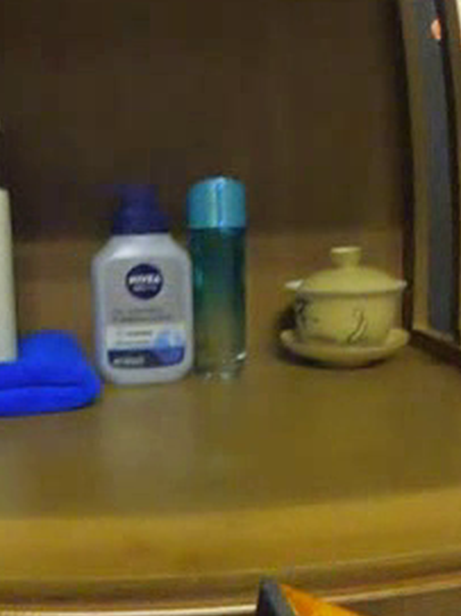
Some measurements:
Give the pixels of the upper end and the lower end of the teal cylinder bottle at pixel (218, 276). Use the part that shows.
(213, 175) and (221, 376)
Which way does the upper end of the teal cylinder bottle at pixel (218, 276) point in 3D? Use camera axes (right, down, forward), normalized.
x=-0.03, y=-0.98, z=-0.19
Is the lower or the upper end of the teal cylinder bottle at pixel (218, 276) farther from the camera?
the lower end
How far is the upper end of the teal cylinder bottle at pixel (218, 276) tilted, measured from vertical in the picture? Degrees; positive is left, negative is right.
2
